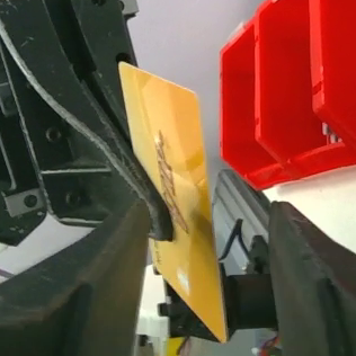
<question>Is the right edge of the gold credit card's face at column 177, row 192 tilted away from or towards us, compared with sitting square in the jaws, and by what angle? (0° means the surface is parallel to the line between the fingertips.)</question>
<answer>58° towards us</answer>
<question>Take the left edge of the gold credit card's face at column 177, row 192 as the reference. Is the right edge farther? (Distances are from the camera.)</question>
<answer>nope</answer>
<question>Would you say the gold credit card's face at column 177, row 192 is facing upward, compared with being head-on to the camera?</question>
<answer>nope</answer>
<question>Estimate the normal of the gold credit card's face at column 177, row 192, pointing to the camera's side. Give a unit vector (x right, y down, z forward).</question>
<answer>(-0.88, 0.30, -0.37)</answer>
